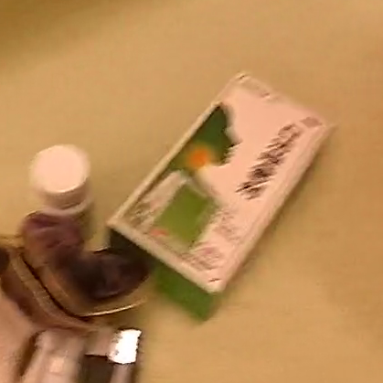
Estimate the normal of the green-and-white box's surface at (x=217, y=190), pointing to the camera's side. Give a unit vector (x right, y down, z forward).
x=0.20, y=-0.55, z=-0.81
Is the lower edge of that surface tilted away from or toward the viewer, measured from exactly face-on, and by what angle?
Toward the viewer by 34°
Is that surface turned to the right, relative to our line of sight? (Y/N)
Y
